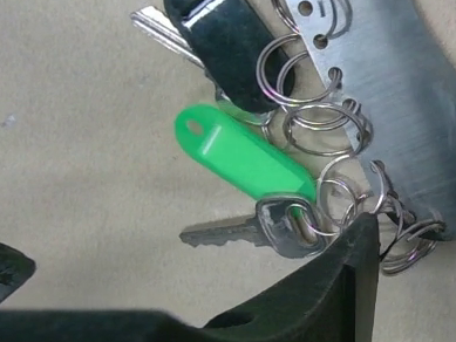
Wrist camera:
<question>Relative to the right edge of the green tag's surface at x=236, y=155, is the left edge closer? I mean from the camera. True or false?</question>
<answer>False.</answer>
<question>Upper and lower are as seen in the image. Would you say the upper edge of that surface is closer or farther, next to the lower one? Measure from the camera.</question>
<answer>Closer.</answer>
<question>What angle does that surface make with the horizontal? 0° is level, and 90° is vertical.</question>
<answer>4°.</answer>
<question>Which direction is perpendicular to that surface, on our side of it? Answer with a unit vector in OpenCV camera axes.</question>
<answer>x=-0.42, y=0.24, z=-0.87</answer>
